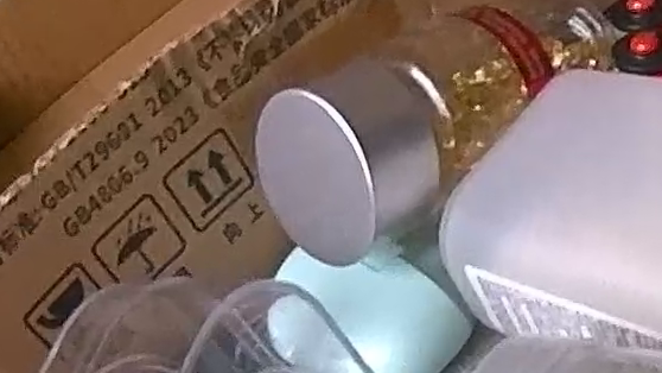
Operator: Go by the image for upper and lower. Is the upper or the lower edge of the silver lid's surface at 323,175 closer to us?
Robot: Upper
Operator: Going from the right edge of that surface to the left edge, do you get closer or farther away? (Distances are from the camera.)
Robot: Farther away
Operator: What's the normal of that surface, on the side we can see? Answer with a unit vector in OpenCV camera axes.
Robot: x=-0.69, y=0.35, z=-0.64
